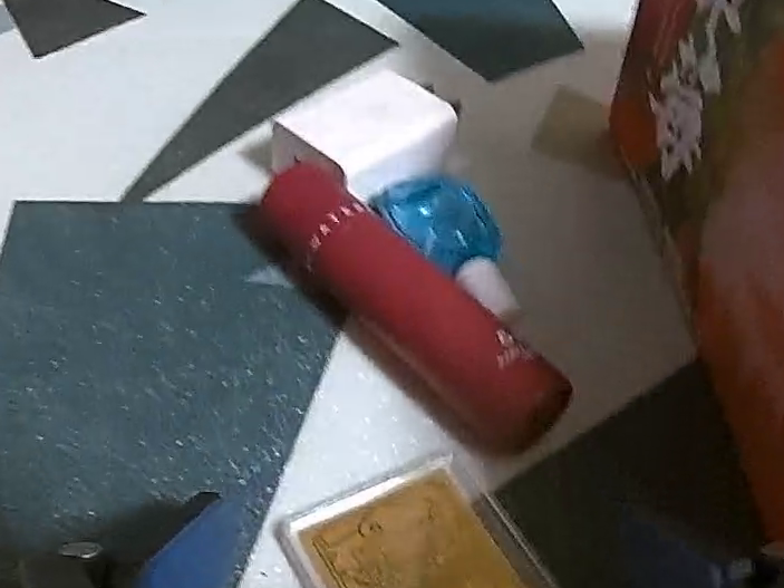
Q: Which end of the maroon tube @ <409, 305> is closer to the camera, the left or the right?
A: right
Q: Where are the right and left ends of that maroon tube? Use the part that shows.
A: <544, 432> and <274, 178>
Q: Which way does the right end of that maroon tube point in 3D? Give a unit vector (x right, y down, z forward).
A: (0.63, 0.60, -0.49)
